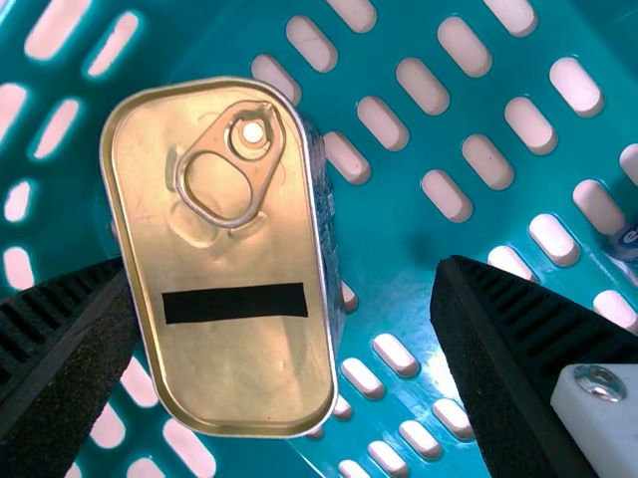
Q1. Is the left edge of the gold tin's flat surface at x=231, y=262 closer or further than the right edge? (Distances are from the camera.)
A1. Further.

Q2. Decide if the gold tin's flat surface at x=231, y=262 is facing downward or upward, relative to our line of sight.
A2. Down.

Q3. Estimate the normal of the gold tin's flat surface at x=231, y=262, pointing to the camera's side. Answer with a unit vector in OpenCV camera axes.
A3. (-0.11, 0.18, -0.98)

